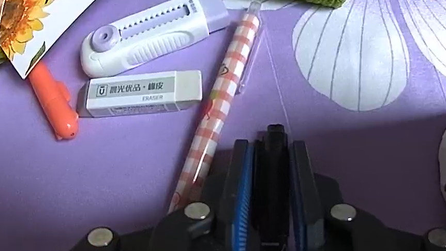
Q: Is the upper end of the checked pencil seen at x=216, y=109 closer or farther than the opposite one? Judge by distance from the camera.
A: farther
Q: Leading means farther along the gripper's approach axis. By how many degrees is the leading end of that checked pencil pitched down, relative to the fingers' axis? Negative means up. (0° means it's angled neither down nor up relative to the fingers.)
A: -42
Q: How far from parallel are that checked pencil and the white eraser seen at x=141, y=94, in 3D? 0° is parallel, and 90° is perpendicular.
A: 67°
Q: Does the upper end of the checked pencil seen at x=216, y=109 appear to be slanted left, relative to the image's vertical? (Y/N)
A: N
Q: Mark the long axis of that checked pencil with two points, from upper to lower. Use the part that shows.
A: x=257, y=4 and x=179, y=215
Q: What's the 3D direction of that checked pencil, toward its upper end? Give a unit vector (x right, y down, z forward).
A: (0.31, -0.89, 0.33)
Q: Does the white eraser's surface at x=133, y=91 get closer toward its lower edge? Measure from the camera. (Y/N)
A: Y
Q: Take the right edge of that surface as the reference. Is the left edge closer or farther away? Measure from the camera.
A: farther away
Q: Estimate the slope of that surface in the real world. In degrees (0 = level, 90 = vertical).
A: 2°
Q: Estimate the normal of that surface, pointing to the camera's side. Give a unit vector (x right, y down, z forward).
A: (-0.09, -0.35, -0.93)
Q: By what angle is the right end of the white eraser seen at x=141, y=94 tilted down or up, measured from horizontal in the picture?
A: up by 6°
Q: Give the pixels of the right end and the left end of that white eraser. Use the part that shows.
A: x=203, y=88 and x=79, y=101
